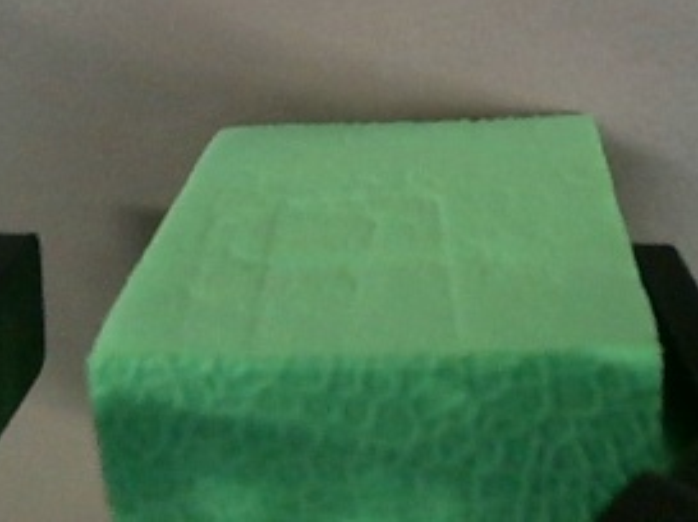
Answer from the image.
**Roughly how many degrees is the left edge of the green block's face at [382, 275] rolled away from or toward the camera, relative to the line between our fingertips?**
0°

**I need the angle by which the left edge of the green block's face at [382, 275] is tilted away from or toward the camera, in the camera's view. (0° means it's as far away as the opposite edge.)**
3° away

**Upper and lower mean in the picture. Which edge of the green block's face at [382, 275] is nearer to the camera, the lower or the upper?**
lower

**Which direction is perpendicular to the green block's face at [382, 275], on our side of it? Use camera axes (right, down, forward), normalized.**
(-0.04, -0.85, -0.53)

